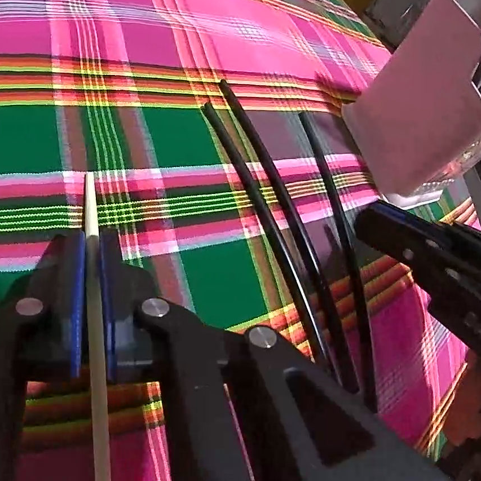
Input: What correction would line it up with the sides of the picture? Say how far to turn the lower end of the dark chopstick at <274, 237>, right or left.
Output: Turn it 24° left
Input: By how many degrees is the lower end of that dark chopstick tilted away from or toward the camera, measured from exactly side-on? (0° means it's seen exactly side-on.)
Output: 2° toward the camera
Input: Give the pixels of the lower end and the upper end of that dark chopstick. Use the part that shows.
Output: <326, 375> and <205, 103>
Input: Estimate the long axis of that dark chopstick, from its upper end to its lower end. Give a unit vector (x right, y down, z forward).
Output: (0.42, 0.90, -0.06)
